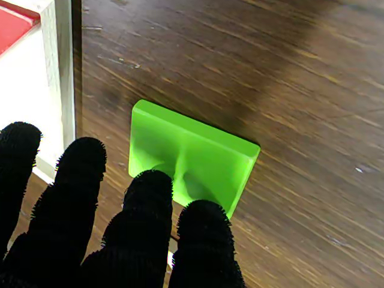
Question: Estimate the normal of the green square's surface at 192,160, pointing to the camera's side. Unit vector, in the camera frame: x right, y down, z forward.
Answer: (-0.41, 0.61, -0.67)

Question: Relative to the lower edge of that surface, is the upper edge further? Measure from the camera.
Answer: no

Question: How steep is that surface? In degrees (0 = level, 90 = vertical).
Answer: 1°

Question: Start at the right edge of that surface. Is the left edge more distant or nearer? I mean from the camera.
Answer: more distant

